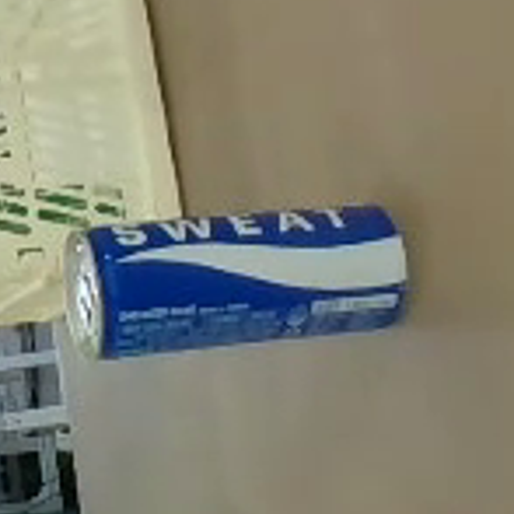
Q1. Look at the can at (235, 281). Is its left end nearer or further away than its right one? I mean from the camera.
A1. nearer

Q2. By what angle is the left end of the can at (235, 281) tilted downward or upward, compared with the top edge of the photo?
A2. downward by 7°

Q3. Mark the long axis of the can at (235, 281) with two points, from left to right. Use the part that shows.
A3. (65, 302) and (405, 263)

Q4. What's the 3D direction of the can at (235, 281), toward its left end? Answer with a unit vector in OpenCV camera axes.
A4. x=-0.94, y=0.11, z=-0.33

